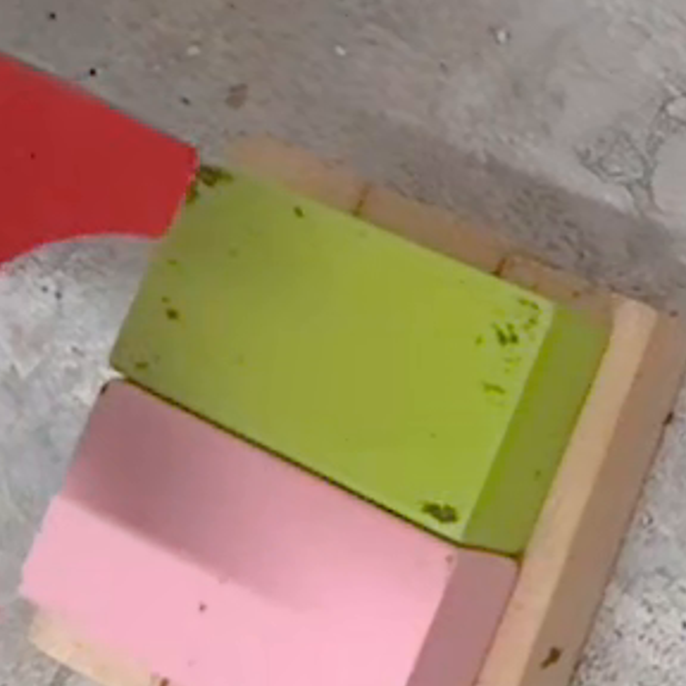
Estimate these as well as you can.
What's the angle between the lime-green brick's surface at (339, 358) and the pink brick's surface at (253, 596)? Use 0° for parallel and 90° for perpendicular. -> 3°
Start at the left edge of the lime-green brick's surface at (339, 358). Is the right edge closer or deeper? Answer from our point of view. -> closer
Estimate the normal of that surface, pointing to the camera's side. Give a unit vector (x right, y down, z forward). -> (-0.56, -0.23, -0.80)
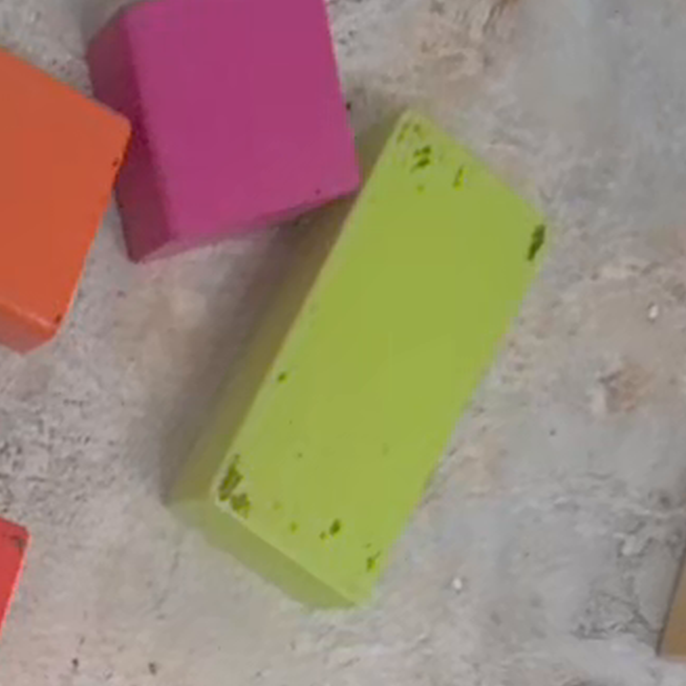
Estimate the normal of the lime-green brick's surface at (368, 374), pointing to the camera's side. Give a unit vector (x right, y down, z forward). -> (0.52, -0.14, -0.85)
